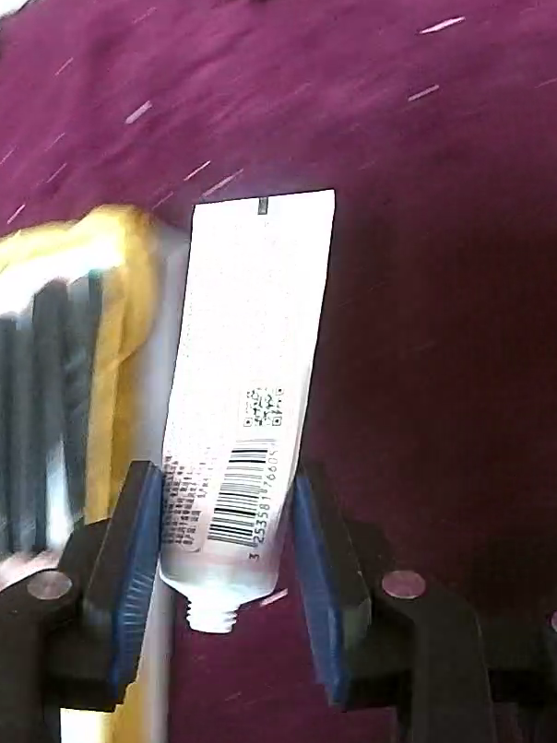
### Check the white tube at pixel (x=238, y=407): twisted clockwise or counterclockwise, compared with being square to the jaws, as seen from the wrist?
CW

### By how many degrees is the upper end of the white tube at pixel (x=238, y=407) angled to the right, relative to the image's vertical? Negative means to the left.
8

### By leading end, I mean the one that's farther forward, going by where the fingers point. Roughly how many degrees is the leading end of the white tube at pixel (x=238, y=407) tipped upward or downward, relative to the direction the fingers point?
69° up

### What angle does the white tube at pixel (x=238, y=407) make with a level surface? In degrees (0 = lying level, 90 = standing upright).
2°

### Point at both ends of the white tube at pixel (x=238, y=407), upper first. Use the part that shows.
(x=268, y=180) and (x=205, y=632)

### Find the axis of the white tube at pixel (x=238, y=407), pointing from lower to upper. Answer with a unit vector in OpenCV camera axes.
[0.13, -0.99, 0.06]

